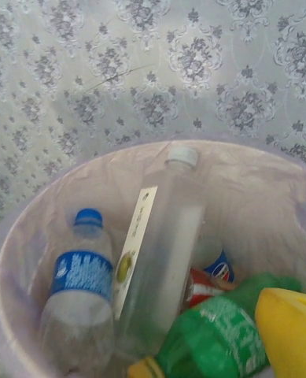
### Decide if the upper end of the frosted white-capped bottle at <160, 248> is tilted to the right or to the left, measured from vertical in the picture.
to the right

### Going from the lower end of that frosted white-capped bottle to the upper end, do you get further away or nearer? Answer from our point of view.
further away

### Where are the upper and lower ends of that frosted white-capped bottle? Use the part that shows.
<182, 146> and <135, 359>

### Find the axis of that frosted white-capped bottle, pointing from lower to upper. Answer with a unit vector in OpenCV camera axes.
(0.21, -0.90, 0.39)

